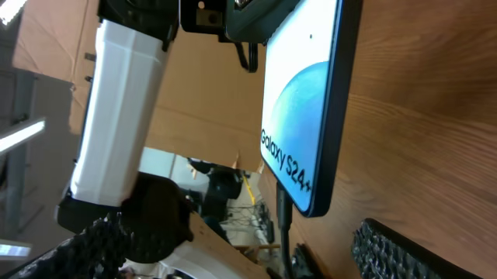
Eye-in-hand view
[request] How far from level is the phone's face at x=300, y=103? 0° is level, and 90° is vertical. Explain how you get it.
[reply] Normal (right, down, forward): [-0.97, -0.01, -0.24]
Up: [-0.93, -0.22, -0.28]
Result: 13°
